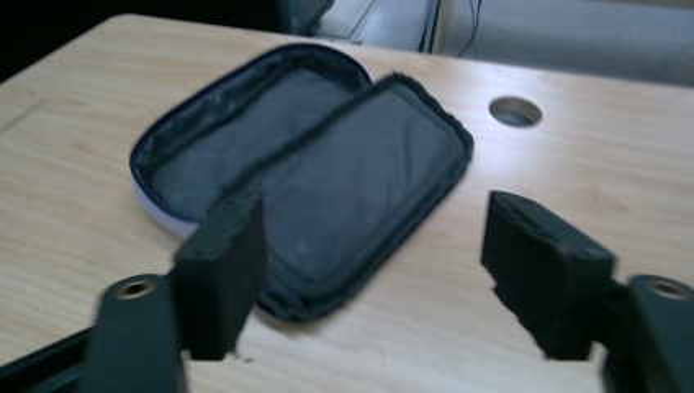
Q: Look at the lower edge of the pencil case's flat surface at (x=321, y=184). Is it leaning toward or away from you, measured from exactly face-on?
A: toward me
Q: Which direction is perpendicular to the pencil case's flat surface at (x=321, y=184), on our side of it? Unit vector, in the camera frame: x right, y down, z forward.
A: x=-0.05, y=-0.62, z=-0.78
